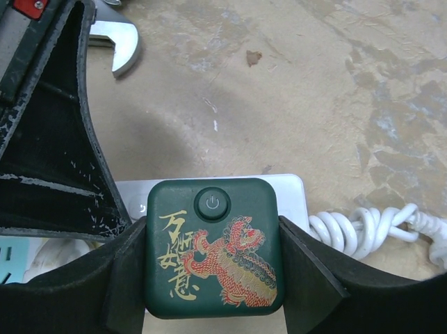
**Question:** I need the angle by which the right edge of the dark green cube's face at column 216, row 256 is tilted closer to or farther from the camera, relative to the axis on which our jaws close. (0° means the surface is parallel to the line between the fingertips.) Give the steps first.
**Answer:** Normal (right, down, forward): x=0.03, y=-0.36, z=-0.93
Line between the fingertips: x=1.00, y=0.00, z=0.02
Result: farther by 1°

